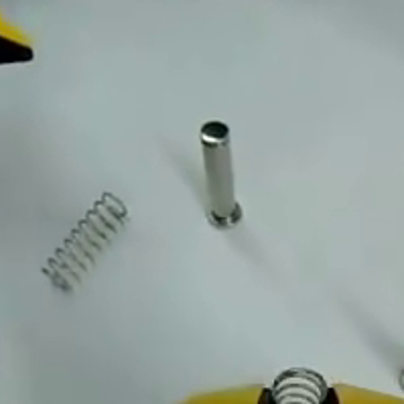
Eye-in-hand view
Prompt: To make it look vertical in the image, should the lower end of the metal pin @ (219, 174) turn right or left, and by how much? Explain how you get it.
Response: Ends: lower (225, 227); upper (213, 122)
Result: turn it 6 degrees left

